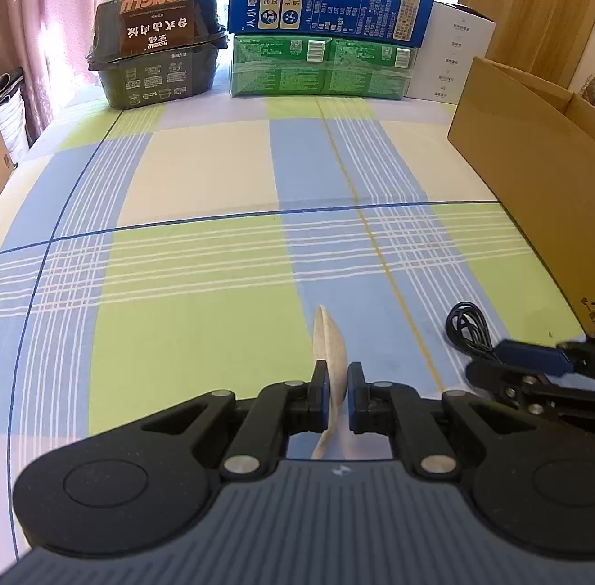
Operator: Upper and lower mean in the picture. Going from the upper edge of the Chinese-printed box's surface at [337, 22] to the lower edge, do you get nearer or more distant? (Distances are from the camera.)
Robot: more distant
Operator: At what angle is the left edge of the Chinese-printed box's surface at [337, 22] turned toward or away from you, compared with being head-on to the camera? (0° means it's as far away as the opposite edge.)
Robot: 14° toward
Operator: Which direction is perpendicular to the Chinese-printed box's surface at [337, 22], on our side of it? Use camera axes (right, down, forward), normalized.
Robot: (0.18, 0.81, -0.56)
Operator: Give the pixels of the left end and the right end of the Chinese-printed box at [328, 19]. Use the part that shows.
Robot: [227, 21] and [428, 33]
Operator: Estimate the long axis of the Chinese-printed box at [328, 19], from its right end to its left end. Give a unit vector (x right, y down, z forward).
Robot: (-0.98, 0.14, -0.12)
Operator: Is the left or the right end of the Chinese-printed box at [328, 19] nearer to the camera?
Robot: left
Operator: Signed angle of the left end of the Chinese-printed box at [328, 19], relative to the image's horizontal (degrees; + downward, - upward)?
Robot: -3
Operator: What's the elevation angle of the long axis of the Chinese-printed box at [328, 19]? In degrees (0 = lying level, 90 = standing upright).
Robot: 2°
